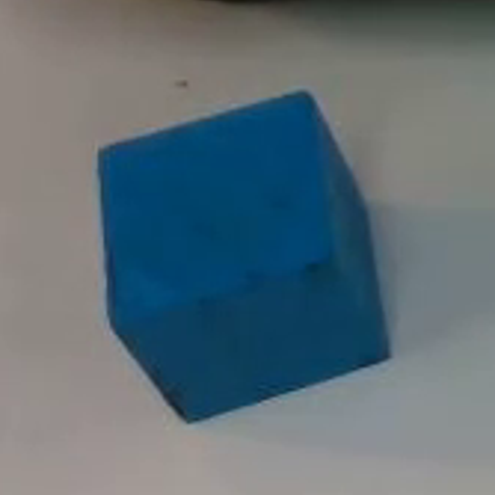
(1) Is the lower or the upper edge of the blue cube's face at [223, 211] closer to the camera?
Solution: the lower edge
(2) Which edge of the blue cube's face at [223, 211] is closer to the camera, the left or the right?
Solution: the right edge
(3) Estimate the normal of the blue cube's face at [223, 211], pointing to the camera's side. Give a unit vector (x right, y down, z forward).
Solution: x=-0.28, y=-0.50, z=-0.82
